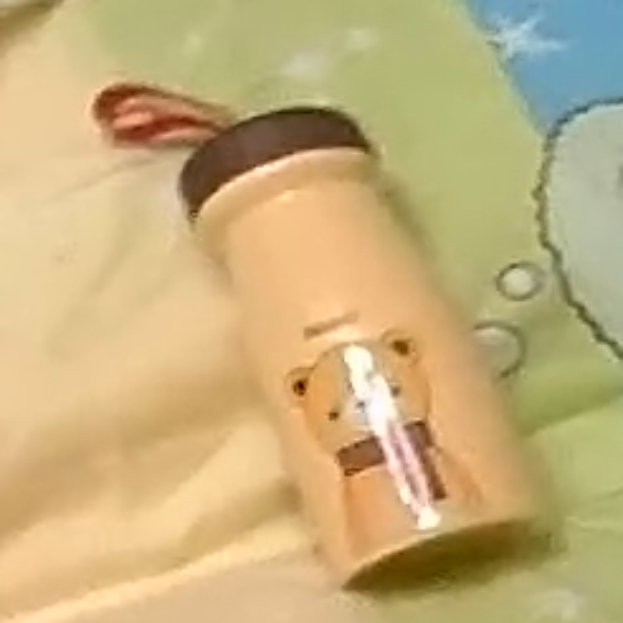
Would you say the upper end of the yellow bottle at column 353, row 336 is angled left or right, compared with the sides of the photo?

left

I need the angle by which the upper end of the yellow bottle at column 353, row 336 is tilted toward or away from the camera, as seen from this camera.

23° away

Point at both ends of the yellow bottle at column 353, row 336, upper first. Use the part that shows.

column 251, row 115 and column 441, row 563

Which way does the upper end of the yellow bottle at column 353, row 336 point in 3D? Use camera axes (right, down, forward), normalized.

x=-0.32, y=-0.86, z=0.40

